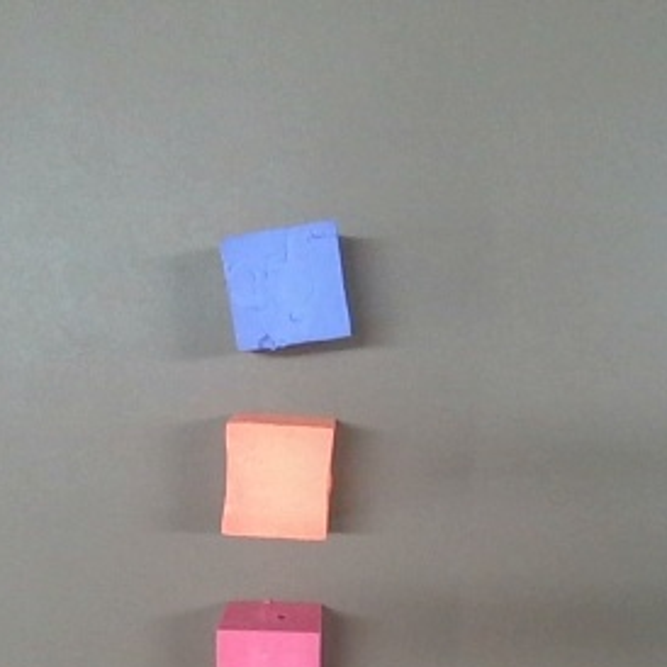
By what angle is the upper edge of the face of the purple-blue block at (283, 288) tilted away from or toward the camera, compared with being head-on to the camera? away from the camera by 2 deg
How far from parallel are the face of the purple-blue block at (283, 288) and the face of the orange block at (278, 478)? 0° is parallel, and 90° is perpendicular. 0 deg
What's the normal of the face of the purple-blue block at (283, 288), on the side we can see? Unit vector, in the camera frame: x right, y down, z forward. x=0.04, y=0.00, z=-1.00
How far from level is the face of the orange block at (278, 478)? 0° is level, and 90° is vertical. 2 deg
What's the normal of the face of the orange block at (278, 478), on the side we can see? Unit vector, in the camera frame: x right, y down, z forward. x=0.04, y=0.00, z=-1.00
